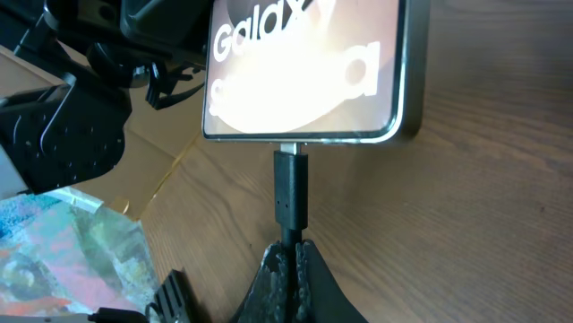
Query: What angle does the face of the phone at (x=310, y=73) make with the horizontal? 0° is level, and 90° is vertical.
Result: 28 degrees.
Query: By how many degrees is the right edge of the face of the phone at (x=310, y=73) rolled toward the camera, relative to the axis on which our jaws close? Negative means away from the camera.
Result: 46
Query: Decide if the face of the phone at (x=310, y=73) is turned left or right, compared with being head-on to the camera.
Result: Left.
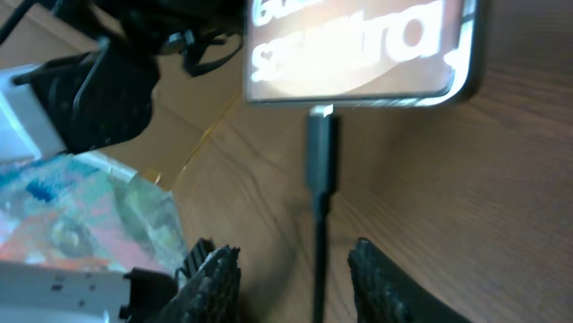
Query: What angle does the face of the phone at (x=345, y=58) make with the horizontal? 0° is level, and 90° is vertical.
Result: 33 degrees.
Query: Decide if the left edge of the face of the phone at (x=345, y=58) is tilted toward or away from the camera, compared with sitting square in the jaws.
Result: Away from the camera.
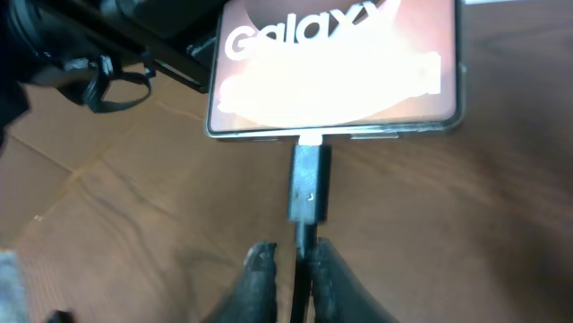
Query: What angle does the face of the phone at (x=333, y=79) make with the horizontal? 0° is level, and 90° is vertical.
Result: 28 degrees.
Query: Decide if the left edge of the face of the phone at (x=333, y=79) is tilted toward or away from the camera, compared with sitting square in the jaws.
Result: Away from the camera.
